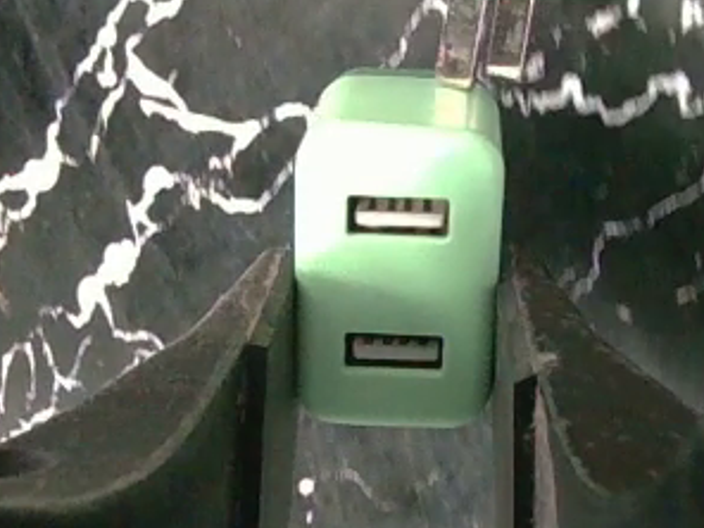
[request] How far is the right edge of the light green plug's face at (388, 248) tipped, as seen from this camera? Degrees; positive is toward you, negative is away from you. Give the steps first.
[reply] Normal (right, down, forward): (-0.16, 0.24, -0.96)
Result: 7
